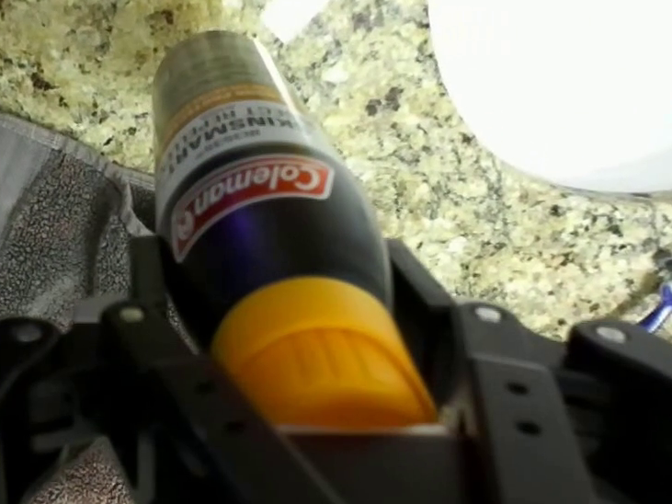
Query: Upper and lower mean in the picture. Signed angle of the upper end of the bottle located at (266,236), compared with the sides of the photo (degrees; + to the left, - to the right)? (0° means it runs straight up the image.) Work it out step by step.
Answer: Ends: upper (191,37); lower (348,451)
Result: 21
